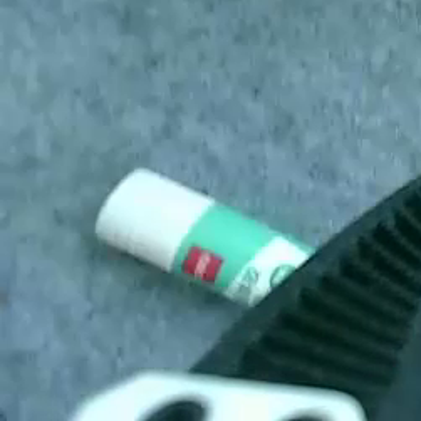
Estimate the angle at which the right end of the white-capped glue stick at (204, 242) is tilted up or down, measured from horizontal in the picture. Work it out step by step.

Ends: right (296, 282); left (105, 199)
Result: 23 deg down

